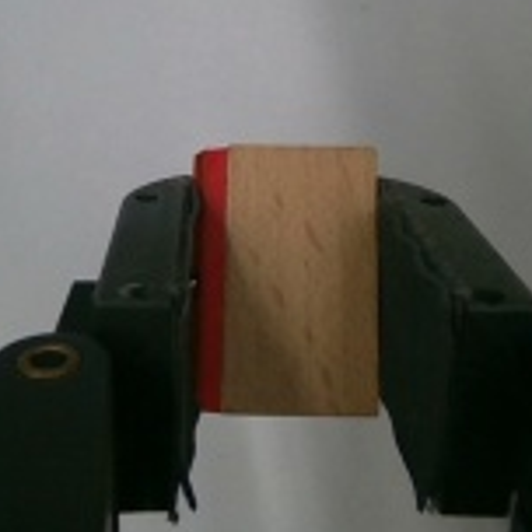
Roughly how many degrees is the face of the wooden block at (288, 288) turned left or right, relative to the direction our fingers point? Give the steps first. Normal (right, down, forward): x=0.04, y=-0.13, z=-0.99
Fingers: x=-0.08, y=-0.41, z=0.91
Result: Left by 3°
